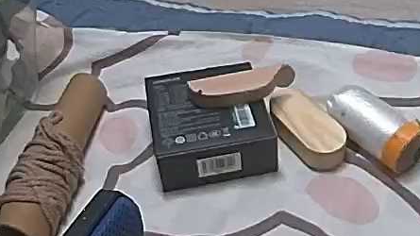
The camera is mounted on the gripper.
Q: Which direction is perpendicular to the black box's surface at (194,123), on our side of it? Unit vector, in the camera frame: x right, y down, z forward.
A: (-0.08, -0.72, -0.69)
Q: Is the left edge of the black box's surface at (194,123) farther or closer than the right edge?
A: Farther
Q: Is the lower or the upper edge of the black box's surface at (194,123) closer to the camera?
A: Lower
